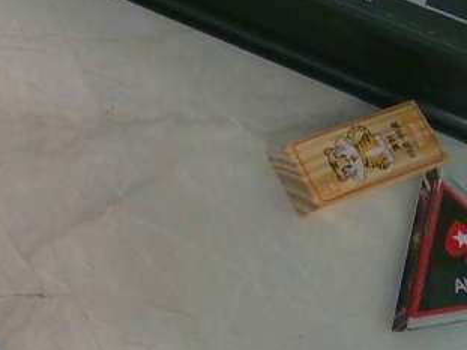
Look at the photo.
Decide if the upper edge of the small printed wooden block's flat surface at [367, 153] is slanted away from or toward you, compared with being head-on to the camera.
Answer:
away
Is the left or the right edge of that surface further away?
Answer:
the right edge
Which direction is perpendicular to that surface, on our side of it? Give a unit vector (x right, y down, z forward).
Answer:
[0.35, -0.31, -0.88]
